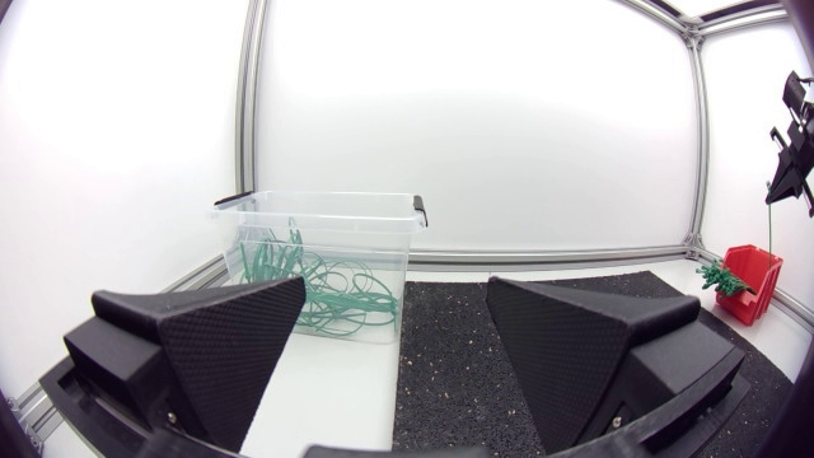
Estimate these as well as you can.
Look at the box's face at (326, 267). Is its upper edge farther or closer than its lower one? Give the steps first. Normal (right, down, forward): x=-0.04, y=0.40, z=-0.92
Result: Closer
